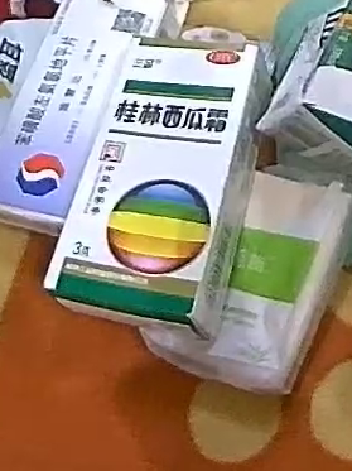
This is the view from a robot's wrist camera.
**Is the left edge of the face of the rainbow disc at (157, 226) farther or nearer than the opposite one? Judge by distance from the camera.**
farther

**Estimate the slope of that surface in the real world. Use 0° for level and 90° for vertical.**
17°

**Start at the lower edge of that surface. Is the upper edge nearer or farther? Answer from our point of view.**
farther

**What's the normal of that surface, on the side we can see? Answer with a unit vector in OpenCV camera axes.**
x=-0.29, y=-0.38, z=-0.88

